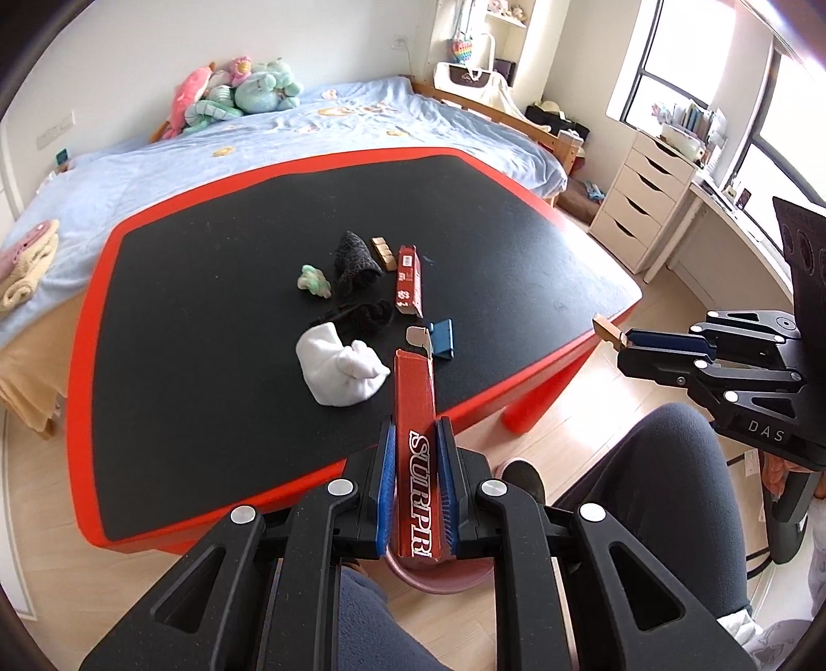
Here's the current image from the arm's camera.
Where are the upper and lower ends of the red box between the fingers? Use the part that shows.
(x=414, y=349) and (x=420, y=562)
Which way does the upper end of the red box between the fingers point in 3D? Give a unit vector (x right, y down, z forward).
[-0.02, -0.85, 0.53]
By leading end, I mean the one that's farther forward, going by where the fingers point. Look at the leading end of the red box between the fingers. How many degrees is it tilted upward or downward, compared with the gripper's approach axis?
46° up
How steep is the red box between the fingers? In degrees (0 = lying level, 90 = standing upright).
6°
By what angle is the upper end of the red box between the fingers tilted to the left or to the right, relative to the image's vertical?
2° left
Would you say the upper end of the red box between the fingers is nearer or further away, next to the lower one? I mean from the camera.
Further away
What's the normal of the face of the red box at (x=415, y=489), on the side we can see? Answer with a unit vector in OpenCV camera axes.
[0.26, -0.48, -0.84]
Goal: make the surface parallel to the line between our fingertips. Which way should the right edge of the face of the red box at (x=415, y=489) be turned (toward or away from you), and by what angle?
Turn it 15° toward me
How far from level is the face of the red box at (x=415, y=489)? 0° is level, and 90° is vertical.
11°
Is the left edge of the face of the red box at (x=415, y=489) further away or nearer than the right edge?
Nearer
